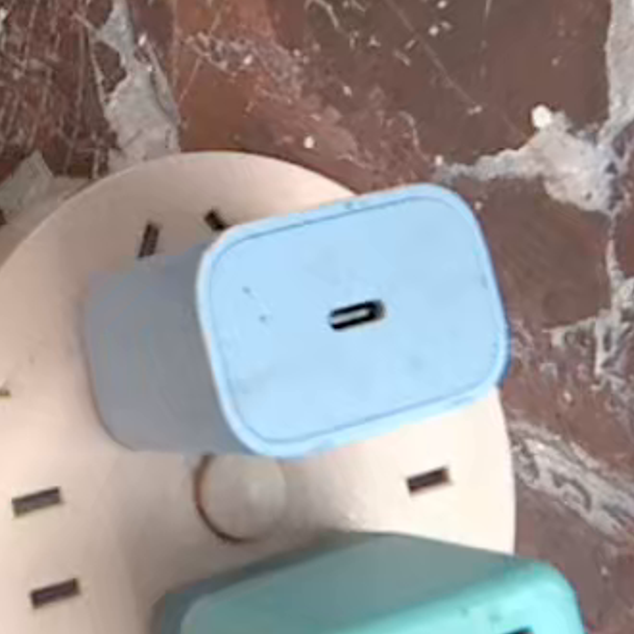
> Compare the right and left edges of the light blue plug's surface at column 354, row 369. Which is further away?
The right edge
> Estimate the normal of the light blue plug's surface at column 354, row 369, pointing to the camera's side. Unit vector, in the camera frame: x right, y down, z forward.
(0.52, -0.09, -0.85)
